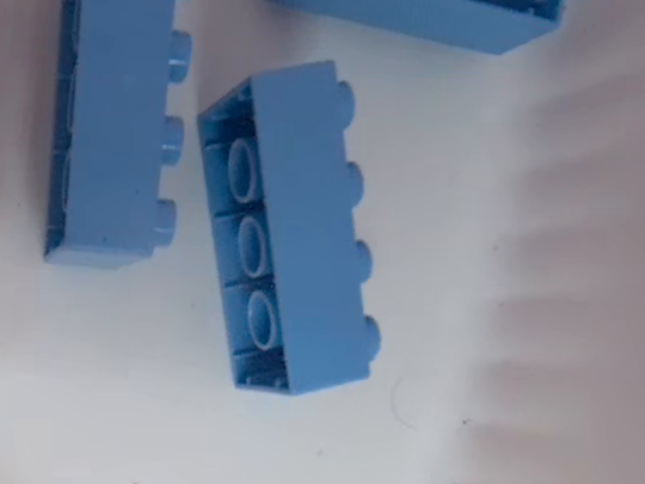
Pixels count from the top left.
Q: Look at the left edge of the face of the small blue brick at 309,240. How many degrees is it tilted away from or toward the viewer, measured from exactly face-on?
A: Toward by 28°.
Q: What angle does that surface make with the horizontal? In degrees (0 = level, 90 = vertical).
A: 2°.
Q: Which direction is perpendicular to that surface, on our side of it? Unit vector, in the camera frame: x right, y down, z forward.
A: (0.48, -0.08, -0.88)
